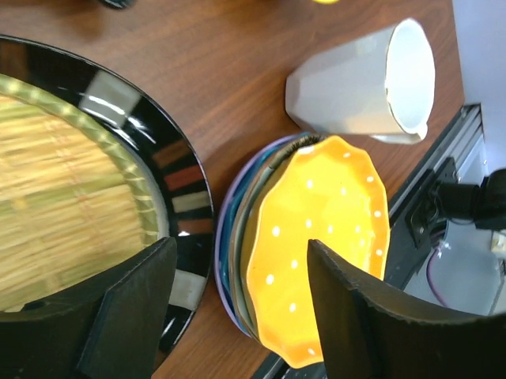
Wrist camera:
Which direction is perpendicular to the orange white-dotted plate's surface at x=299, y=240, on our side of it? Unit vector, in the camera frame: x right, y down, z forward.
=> (0.64, 0.04, -0.77)
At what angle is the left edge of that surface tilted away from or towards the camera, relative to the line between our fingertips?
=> 40 degrees towards.
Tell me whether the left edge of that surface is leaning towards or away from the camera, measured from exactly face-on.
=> Towards.
